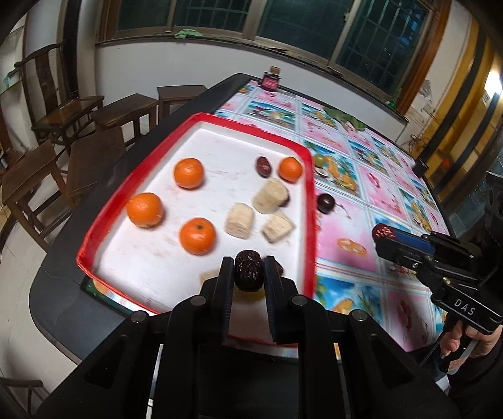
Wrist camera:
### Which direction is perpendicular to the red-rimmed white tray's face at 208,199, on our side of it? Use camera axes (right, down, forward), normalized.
(0.26, -0.62, -0.74)

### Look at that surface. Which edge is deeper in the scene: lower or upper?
Upper.

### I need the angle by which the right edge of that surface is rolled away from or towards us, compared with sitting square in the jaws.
13 degrees away.

